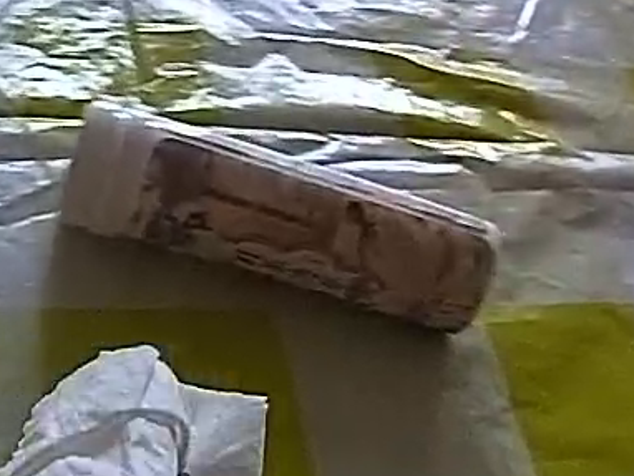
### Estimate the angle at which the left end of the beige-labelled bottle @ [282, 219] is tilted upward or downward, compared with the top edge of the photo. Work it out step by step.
Ends: left [74, 153]; right [489, 288]
Result: Up by 18°

